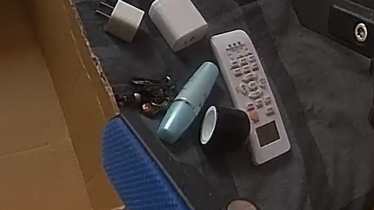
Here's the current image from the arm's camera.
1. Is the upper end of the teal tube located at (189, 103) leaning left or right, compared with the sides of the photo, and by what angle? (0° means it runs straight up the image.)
Right by 32°.
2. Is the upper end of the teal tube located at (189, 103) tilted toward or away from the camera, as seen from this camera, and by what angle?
Away by 33°.
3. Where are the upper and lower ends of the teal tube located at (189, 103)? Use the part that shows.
(213, 63) and (163, 142)
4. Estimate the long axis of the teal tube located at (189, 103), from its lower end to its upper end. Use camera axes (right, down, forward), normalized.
x=0.47, y=-0.70, z=0.53
